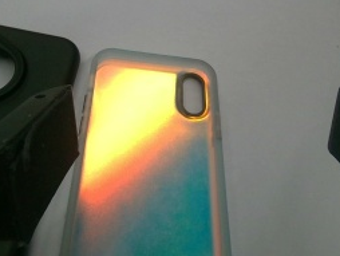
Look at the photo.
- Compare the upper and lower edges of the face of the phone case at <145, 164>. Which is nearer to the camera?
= Lower.
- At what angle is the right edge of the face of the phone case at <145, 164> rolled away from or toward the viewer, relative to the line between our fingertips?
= 13° away.
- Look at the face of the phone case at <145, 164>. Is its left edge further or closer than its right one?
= Closer.
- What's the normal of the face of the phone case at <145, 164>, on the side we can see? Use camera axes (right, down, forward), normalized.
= (0.22, -0.40, -0.89)
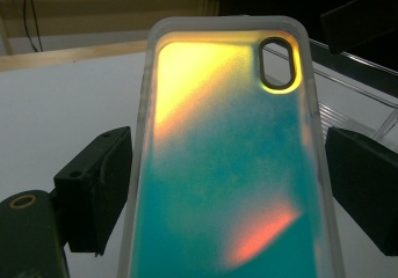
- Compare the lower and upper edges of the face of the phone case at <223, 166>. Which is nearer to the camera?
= Lower.
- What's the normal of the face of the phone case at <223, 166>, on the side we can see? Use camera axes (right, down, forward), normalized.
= (-0.07, -0.32, -0.95)
